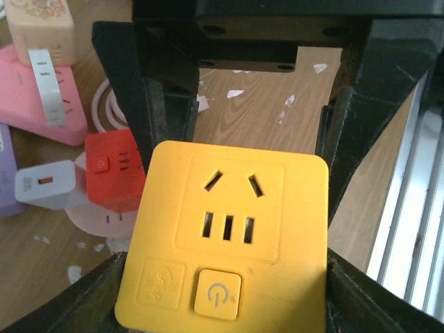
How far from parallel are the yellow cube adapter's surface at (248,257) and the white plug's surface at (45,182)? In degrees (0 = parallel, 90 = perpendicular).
7 degrees

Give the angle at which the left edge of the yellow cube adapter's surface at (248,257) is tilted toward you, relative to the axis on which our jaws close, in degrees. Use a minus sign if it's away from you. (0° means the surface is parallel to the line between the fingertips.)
-5

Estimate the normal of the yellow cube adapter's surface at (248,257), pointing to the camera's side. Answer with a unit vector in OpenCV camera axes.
[-0.10, -0.34, -0.93]

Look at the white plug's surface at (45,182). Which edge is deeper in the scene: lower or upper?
Upper

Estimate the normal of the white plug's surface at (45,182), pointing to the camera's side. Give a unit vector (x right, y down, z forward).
[0.01, -0.30, -0.95]

